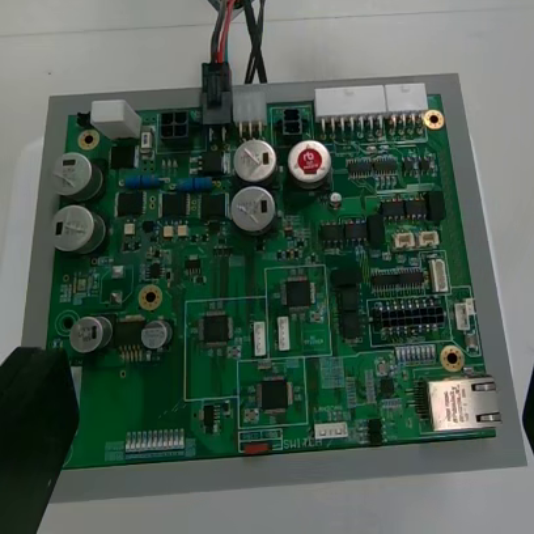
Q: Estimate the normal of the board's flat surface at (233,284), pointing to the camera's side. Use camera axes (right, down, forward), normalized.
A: [-0.07, -0.06, -1.00]
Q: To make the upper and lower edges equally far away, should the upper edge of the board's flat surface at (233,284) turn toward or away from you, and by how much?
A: turn it toward me by 2°
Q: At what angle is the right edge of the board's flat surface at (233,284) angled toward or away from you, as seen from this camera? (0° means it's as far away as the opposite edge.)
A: toward me by 8°
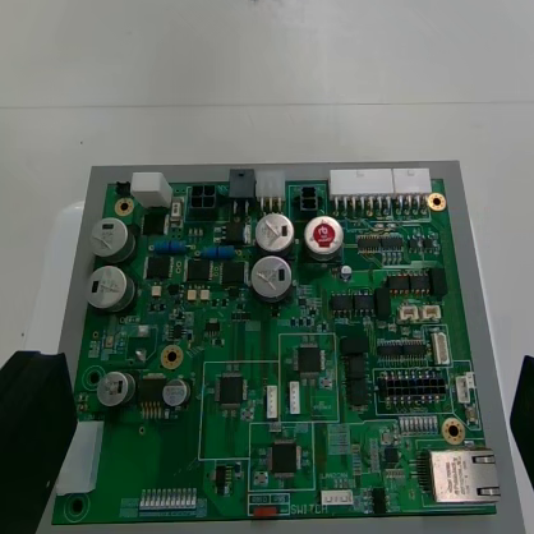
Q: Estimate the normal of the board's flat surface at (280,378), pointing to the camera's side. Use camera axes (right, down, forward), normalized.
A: [-0.06, -0.20, -0.98]
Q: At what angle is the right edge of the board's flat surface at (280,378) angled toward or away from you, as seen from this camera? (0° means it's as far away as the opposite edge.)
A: toward me by 2°
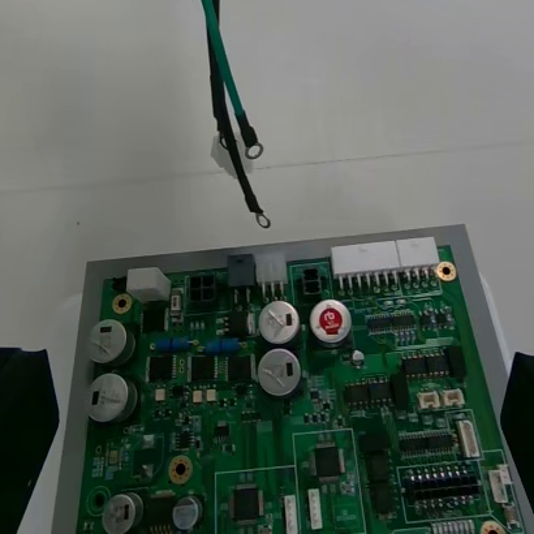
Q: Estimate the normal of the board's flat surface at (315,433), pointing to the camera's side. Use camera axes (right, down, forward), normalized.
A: [-0.11, -0.27, -0.96]
